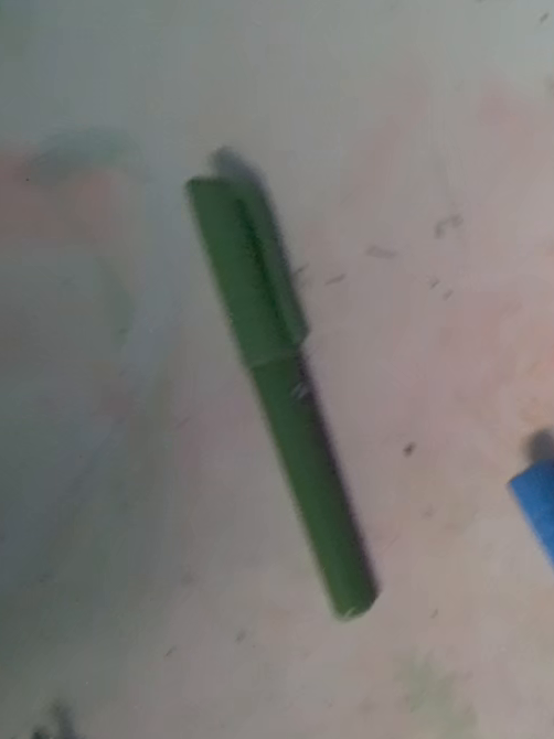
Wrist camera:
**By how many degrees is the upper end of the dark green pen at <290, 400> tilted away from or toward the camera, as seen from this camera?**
0 deg.

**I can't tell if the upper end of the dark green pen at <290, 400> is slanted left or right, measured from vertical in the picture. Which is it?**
Left.

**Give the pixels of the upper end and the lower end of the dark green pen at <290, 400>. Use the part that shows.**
<218, 175> and <358, 615>

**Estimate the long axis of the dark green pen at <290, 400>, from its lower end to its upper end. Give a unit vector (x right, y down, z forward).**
[-0.26, -0.96, 0.03]

